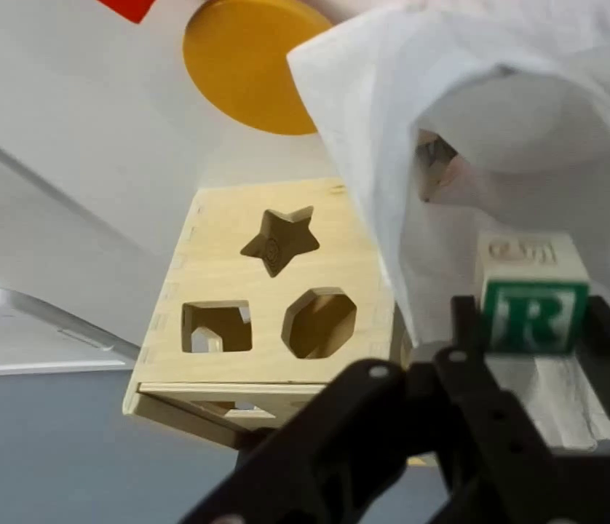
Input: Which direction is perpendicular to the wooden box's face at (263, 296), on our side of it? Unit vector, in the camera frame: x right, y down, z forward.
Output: [-0.41, -0.48, -0.77]
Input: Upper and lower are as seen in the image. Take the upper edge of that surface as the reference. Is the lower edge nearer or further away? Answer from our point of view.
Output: Nearer.
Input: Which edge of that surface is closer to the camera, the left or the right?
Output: The right edge.
